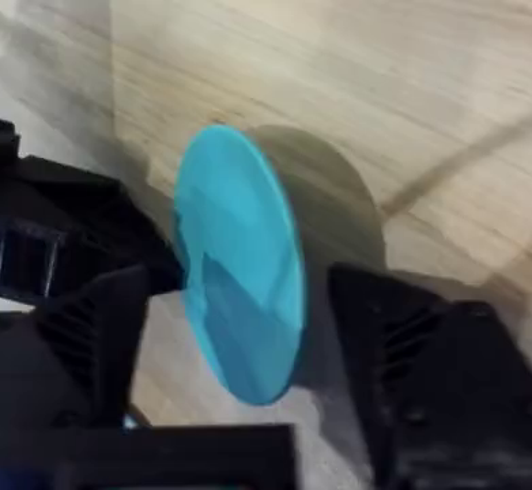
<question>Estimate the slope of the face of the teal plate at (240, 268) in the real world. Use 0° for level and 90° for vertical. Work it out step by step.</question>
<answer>Normal (right, down, forward): (-0.86, 0.12, -0.49)
Up: (-0.53, 0.10, -0.84)
Result: 28 degrees</answer>
